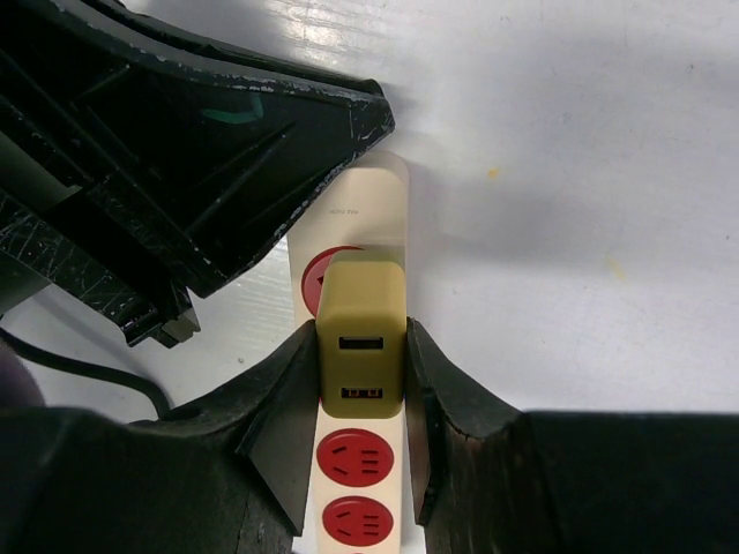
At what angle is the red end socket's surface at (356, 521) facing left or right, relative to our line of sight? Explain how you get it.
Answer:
Normal (right, down, forward): [-0.07, 0.39, -0.92]
Result: Left by 8 degrees
